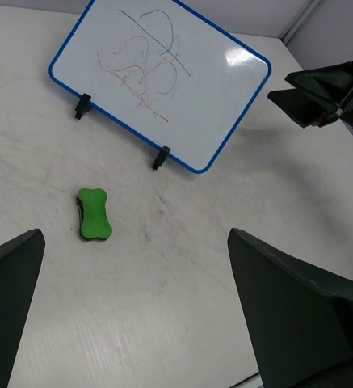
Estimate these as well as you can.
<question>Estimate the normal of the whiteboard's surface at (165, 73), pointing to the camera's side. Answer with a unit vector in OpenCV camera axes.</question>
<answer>x=0.11, y=0.04, z=-0.99</answer>
